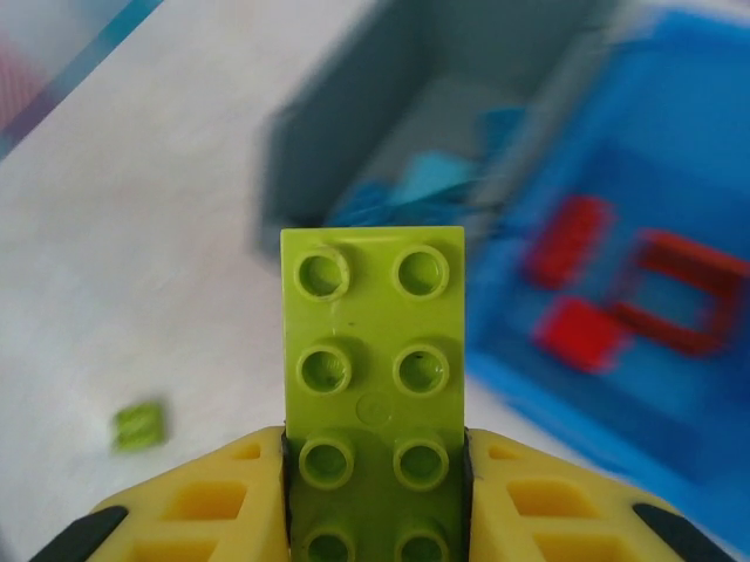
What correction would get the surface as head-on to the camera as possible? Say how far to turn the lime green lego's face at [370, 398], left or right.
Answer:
Turn it right by 2 degrees
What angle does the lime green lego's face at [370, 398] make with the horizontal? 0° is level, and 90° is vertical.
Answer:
23 degrees
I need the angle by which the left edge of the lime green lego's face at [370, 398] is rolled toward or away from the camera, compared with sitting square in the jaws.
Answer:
Away by 1 degree
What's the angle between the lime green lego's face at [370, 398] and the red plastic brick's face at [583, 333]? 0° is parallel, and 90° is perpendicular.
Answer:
20 degrees
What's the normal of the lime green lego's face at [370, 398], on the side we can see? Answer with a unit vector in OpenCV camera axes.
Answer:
(-0.02, -0.01, -1.00)
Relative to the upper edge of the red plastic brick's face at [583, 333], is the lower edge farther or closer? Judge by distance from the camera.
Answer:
Closer
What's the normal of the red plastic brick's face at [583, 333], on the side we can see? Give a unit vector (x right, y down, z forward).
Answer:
(-0.22, -0.28, -0.93)
